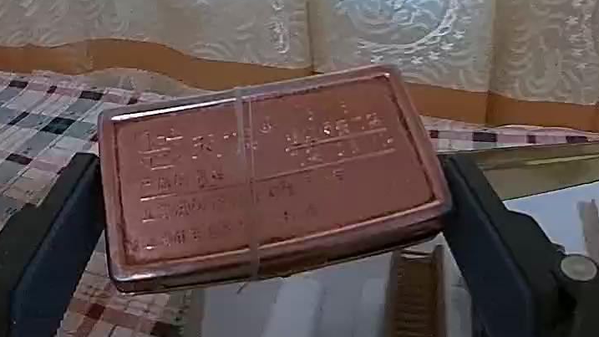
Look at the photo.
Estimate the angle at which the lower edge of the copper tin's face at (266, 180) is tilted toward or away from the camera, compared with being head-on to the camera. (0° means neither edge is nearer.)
22 degrees toward the camera
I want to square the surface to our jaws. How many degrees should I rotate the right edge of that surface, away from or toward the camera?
0 degrees
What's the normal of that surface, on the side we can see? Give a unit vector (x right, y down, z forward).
(0.05, -0.40, -0.92)
